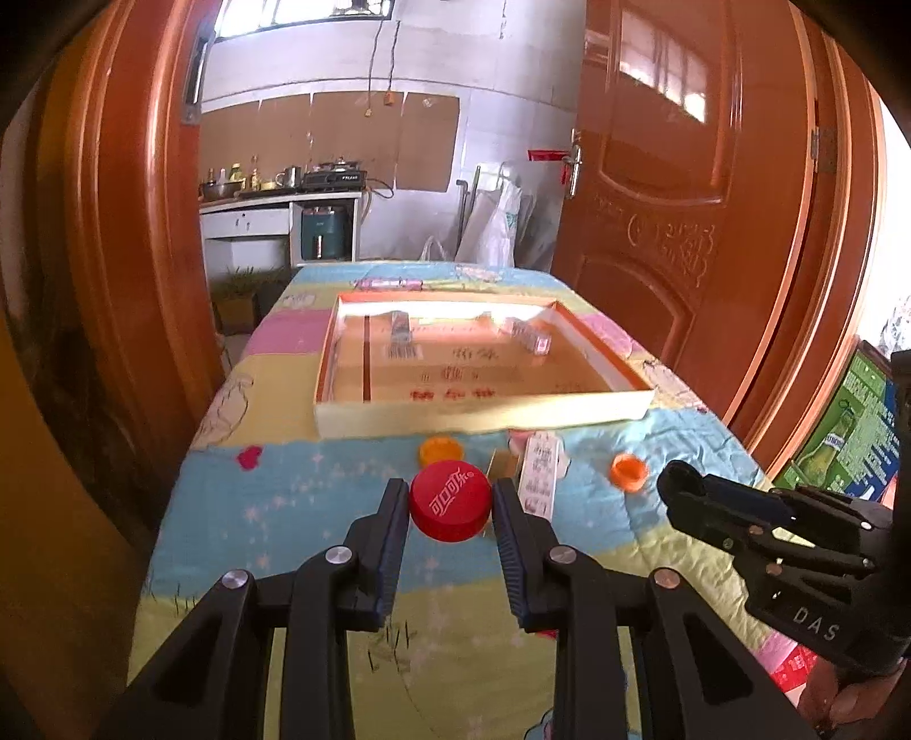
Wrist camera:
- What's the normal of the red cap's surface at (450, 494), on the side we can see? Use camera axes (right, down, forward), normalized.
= [0.00, -0.72, -0.70]
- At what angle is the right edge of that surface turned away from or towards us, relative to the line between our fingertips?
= 1° towards us
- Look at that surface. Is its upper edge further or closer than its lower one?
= Further
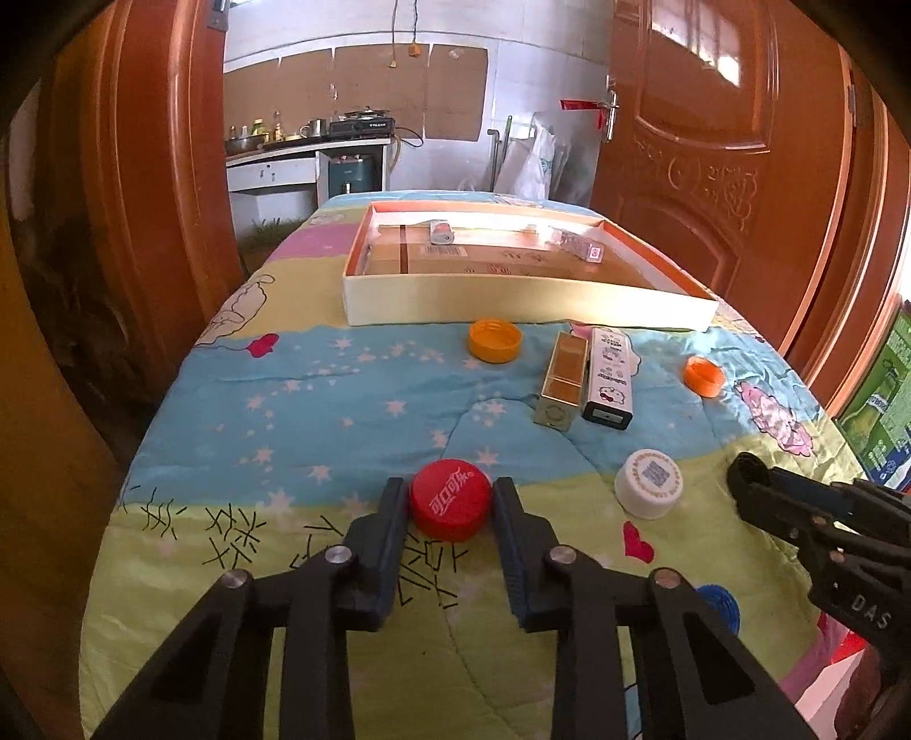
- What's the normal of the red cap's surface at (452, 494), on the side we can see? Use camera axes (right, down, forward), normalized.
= [0.08, -0.77, -0.63]
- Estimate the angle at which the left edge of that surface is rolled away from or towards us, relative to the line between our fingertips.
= 3° towards us
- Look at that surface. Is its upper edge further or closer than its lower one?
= Further
